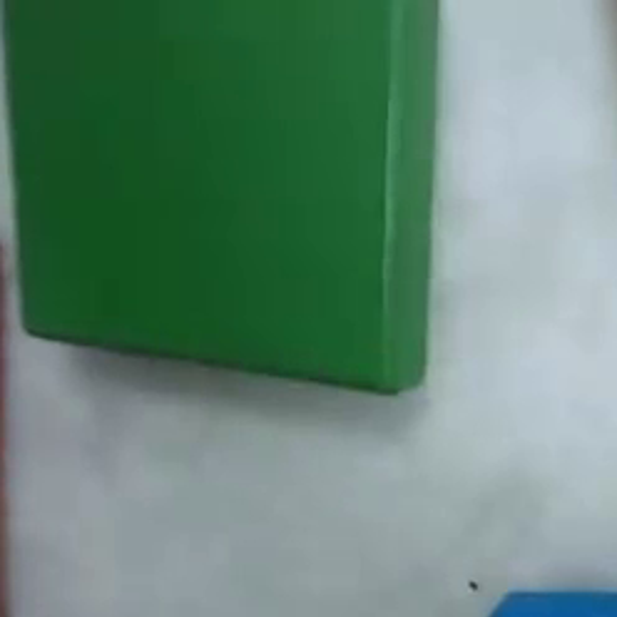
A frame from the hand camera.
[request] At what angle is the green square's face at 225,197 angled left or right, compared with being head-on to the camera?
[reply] 31° left.
